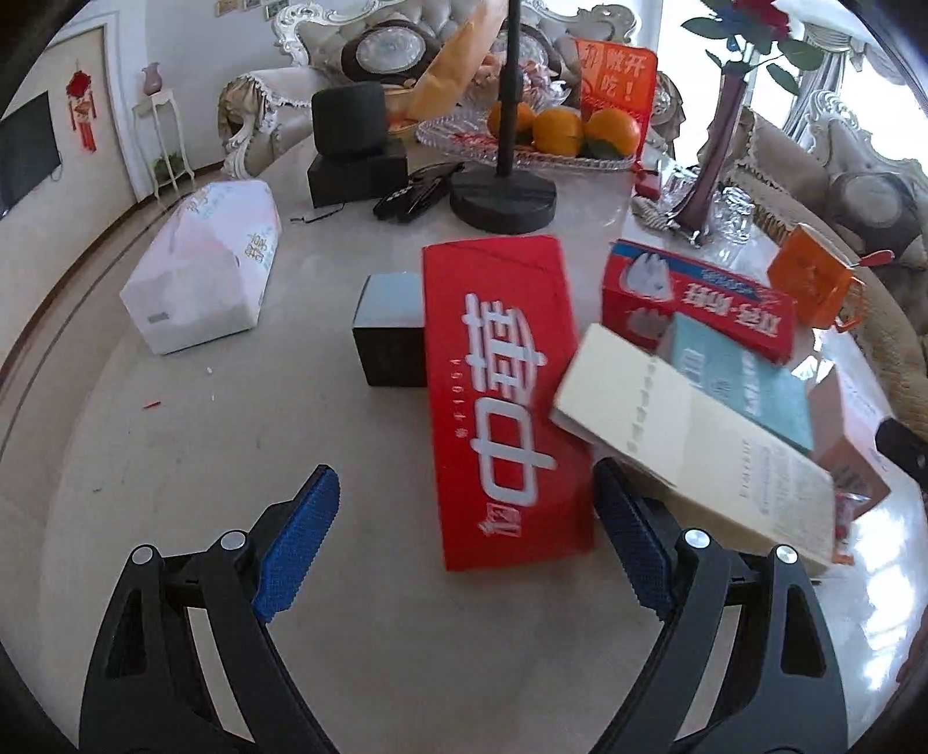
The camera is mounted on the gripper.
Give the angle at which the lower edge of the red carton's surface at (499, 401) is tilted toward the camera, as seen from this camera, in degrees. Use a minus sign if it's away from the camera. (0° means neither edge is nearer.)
5
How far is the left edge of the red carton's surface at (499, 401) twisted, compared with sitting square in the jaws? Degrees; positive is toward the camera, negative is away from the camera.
1
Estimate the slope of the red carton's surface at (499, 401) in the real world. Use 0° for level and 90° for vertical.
30 deg
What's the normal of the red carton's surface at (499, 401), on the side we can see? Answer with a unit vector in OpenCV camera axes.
(0.04, -0.16, -0.99)
